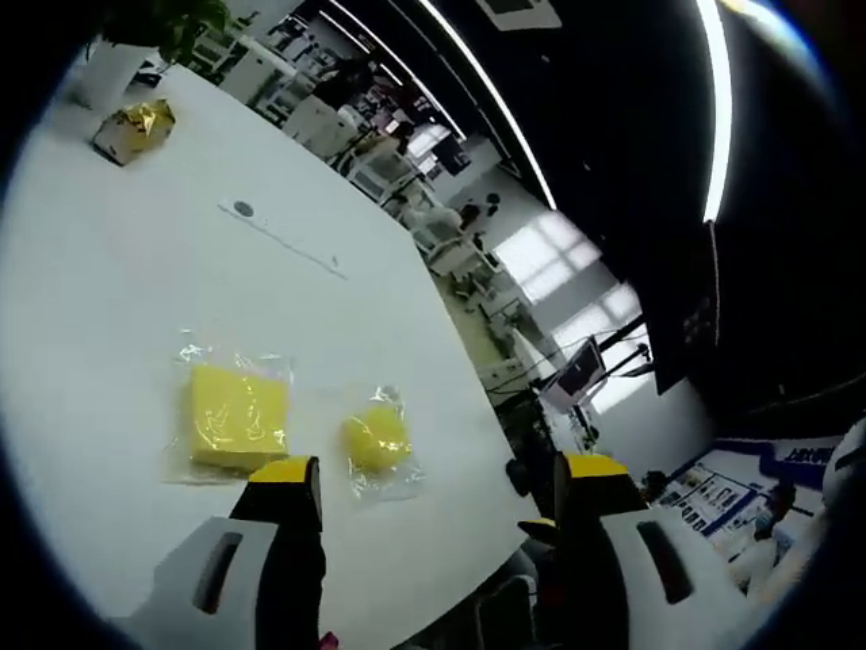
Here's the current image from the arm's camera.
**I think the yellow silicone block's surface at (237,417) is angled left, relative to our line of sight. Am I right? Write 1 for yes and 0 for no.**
0

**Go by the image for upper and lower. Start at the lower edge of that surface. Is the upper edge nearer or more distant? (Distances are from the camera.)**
More distant

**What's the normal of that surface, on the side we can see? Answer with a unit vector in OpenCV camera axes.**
x=0.75, y=-0.57, z=-0.34

